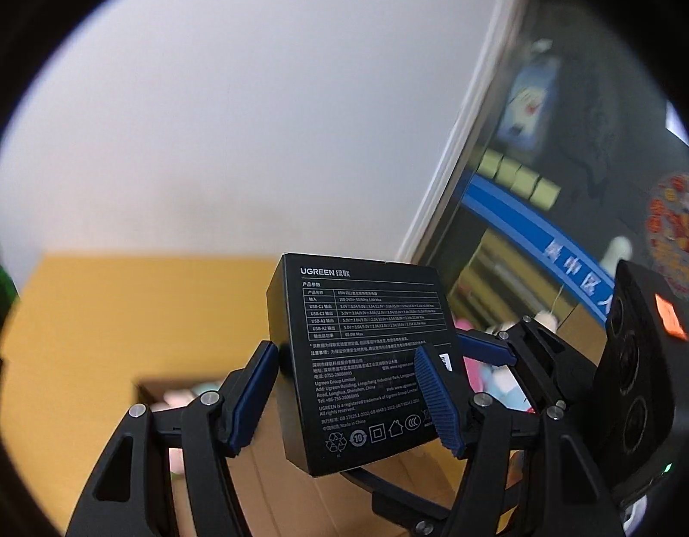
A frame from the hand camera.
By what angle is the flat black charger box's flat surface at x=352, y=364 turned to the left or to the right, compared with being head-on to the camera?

24° to the right

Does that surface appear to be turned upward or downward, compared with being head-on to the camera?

Upward

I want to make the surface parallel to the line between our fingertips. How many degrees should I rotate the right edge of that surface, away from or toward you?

Turn it 22° toward me

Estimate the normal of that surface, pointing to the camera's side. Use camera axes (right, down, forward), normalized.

[0.38, -0.45, -0.81]

